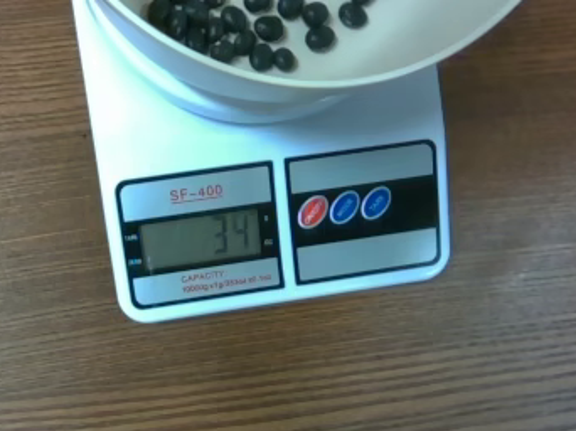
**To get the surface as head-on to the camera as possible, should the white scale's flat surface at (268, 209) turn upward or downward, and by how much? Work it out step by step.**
Normal (right, down, forward): (0.29, 0.00, -0.96)
Result: 0 degrees

